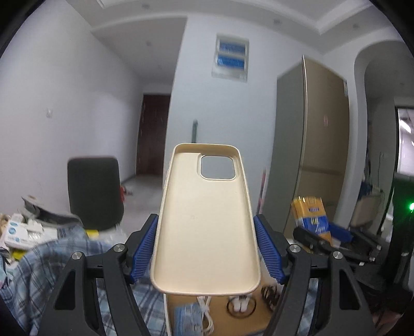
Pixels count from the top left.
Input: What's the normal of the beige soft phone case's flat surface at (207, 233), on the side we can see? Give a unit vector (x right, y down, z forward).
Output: (0.04, -0.71, -0.70)
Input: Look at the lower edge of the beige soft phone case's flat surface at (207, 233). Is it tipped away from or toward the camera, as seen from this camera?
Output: toward
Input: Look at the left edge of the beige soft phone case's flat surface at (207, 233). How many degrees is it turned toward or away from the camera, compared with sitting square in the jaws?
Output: toward by 1°
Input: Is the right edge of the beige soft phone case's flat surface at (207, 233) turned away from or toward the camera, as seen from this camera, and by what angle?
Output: away by 2°
